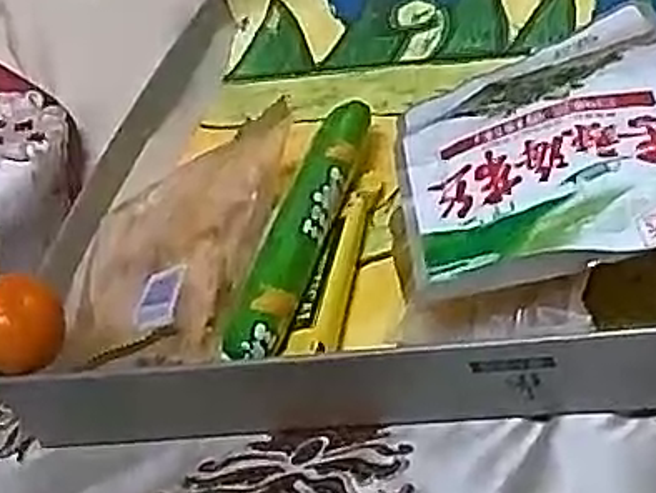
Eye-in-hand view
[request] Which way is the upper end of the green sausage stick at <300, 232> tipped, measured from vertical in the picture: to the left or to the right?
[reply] Right.
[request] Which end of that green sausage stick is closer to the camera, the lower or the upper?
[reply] Lower.
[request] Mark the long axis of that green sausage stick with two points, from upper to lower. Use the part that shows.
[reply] <361, 101> and <242, 365>
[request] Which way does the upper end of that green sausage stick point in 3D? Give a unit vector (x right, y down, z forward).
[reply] [0.26, -0.63, 0.73]
